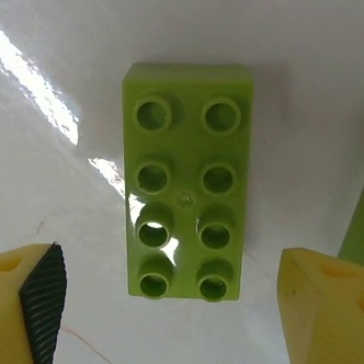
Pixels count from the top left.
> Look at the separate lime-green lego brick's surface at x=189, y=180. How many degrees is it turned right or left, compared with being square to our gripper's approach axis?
left by 5 degrees
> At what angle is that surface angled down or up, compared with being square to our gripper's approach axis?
up by 8 degrees
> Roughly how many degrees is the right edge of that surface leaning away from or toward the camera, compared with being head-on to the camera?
toward by 2 degrees
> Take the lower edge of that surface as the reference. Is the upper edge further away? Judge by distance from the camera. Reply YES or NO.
NO
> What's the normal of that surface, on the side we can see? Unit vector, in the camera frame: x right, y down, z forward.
x=-0.05, y=0.47, z=-0.88
